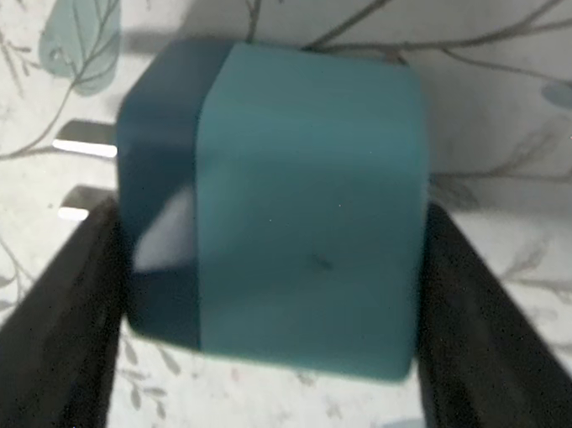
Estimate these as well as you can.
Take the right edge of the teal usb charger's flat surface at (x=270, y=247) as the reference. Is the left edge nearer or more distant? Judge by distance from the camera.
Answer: More distant
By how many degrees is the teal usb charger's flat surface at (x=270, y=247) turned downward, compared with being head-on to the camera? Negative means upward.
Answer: 39
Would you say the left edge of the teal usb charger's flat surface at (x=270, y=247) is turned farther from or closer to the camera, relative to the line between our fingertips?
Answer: Farther
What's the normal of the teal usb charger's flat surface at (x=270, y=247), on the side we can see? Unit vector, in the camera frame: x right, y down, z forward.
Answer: [-0.15, 0.59, -0.79]
